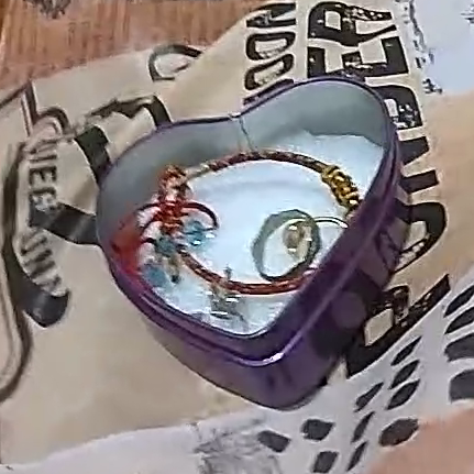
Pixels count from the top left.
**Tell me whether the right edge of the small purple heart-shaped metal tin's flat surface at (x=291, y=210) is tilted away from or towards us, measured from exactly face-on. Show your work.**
Normal (right, down, forward): [-0.39, -0.59, -0.70]
Result: towards

